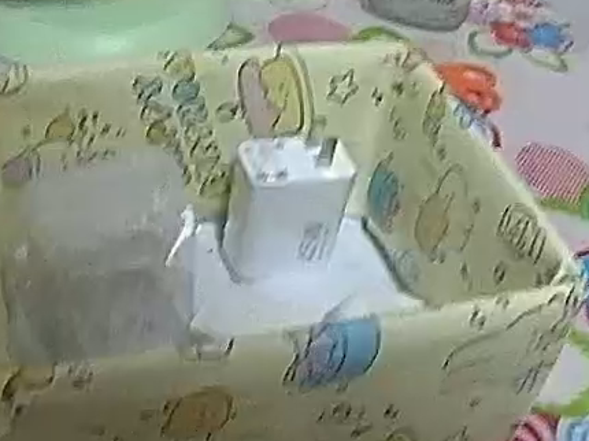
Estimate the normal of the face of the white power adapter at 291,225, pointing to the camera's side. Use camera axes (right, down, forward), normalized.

(0.30, 0.67, -0.68)

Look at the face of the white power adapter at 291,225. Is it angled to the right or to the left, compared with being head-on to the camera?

right

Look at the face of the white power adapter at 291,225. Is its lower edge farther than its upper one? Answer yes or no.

yes

